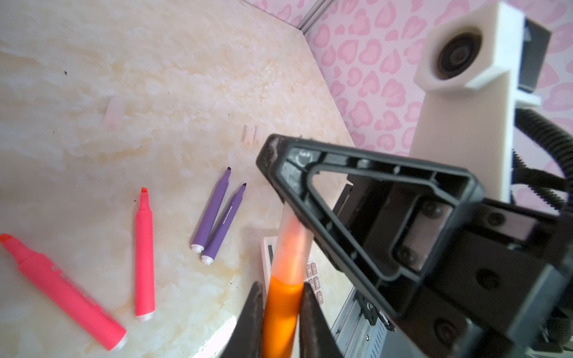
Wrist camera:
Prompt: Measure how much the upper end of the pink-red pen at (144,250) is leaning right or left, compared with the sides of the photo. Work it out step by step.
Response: Ends: upper (143,187); lower (145,321)
Result: Left by 1 degree.

